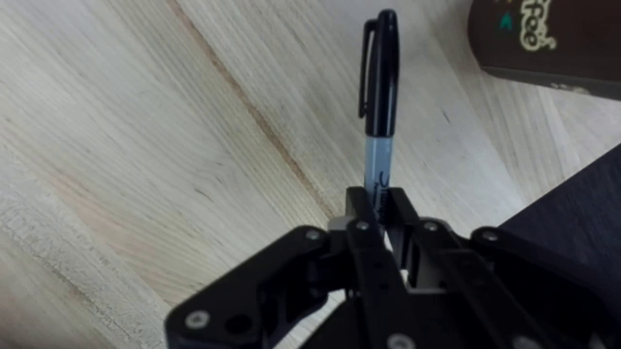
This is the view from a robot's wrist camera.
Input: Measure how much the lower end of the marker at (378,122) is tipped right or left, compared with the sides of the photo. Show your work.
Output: Ends: lower (376,225); upper (381,10)
Result: left by 1°
